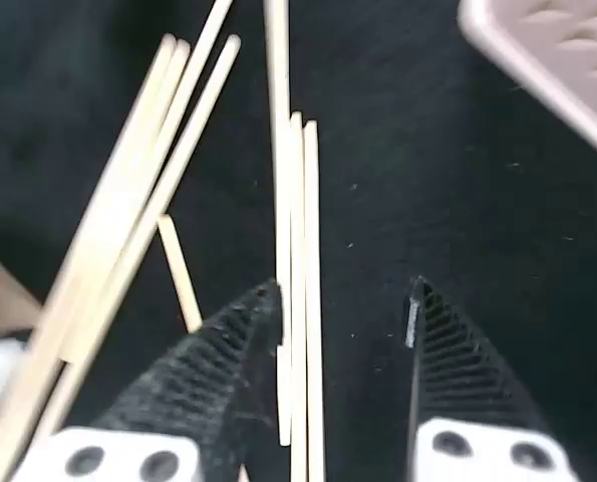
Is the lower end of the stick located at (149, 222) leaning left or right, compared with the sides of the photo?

left

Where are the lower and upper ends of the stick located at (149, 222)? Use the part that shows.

(50, 428) and (237, 36)

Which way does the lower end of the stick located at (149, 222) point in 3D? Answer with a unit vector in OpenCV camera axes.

[-0.41, 0.91, -0.06]

